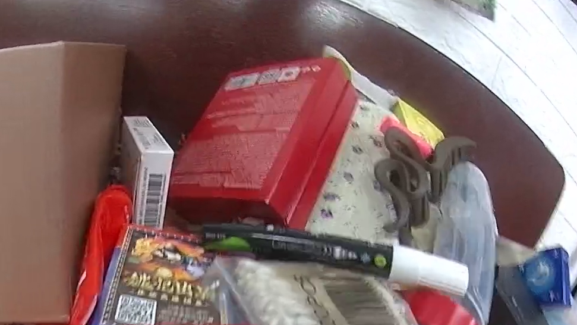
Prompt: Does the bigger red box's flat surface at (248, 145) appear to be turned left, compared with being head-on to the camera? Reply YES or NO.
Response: YES

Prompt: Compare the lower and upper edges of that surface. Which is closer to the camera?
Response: Lower.

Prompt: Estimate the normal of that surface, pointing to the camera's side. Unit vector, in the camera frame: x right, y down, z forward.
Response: x=-0.44, y=-0.64, z=-0.63

